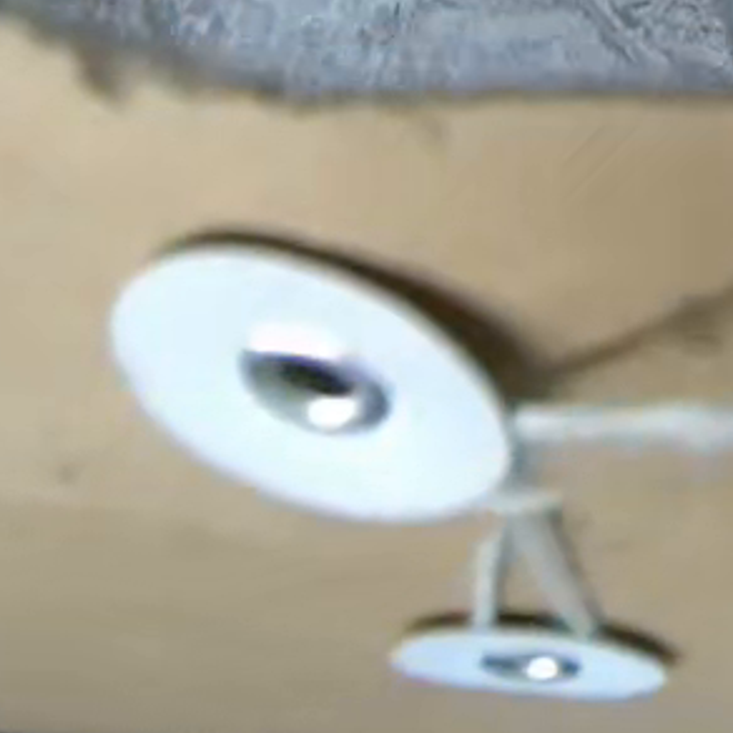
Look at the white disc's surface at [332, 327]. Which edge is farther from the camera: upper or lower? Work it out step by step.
Normal (right, down, forward): [-0.33, 0.88, -0.33]
Result: Lower
